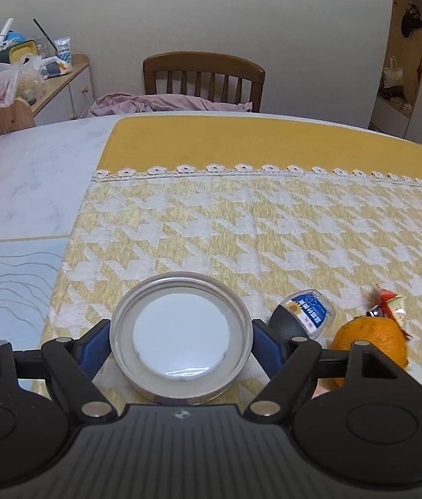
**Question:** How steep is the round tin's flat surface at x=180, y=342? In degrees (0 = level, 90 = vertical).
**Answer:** 4°

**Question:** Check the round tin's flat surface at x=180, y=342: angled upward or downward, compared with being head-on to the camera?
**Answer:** up

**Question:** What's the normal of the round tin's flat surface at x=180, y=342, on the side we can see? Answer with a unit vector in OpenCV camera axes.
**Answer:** (0.06, -0.61, -0.79)

